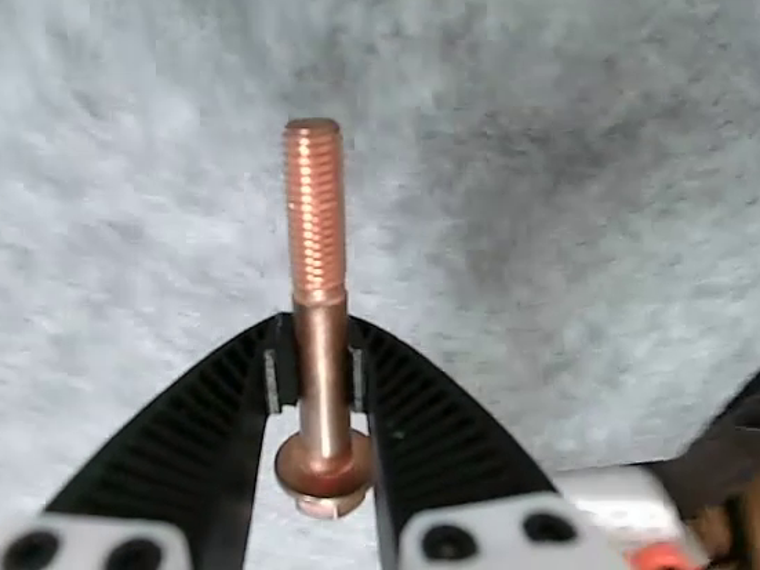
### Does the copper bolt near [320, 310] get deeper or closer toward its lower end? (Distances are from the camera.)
Deeper

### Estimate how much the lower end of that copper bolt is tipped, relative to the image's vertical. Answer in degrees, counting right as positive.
2

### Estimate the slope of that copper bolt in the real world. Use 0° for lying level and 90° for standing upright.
12 degrees

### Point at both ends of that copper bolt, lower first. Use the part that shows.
[329, 518] and [312, 119]

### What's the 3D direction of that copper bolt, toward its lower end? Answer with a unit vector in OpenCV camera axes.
x=0.01, y=0.92, z=0.39

